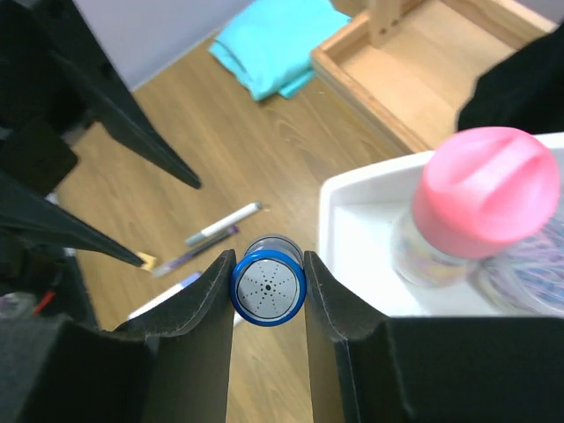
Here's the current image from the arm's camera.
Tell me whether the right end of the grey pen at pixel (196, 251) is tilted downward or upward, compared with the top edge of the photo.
up
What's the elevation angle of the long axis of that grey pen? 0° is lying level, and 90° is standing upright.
2°
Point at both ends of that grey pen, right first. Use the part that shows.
(236, 226) and (153, 276)
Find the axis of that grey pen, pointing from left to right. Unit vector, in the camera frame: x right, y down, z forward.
[0.86, -0.51, -0.05]
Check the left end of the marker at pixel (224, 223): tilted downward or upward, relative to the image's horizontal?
down
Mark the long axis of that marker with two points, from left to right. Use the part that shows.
(185, 244) and (261, 203)
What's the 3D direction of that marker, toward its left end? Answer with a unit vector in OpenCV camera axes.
[-0.88, 0.46, 0.07]
